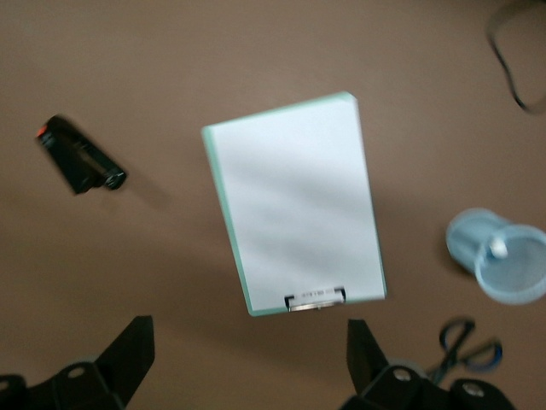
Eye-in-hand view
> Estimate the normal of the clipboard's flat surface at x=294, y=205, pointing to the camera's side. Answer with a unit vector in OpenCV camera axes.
[-0.12, 0.19, -0.97]
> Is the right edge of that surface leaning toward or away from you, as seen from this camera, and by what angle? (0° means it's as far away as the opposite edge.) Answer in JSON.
{"direction": "toward", "degrees": 4}
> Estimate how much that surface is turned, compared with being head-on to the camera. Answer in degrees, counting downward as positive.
11
